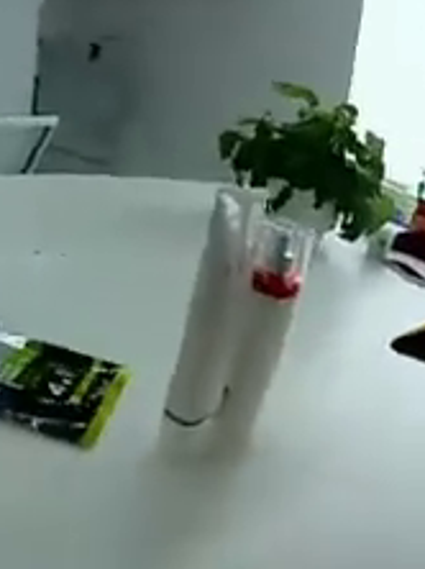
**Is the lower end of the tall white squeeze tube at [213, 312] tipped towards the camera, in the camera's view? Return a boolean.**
False

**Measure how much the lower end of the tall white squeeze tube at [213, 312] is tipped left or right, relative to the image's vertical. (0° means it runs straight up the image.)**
12° left.

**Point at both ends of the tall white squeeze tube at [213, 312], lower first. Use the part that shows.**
[185, 431] and [235, 193]

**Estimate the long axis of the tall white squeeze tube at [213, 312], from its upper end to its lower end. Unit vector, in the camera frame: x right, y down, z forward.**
x=-0.20, y=0.93, z=0.32

